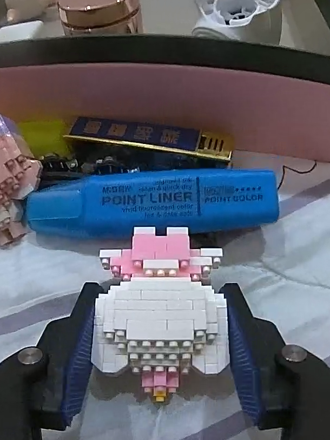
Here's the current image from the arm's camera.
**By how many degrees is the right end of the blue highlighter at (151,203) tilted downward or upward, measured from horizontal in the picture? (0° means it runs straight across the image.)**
4° upward

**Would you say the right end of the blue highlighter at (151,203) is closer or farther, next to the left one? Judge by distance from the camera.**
Closer

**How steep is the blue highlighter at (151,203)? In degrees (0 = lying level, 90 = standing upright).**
6°

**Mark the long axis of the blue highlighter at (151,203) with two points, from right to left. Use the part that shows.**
(278,194) and (24,212)

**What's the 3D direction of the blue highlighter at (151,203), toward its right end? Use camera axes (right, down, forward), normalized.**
(0.99, -0.06, -0.13)

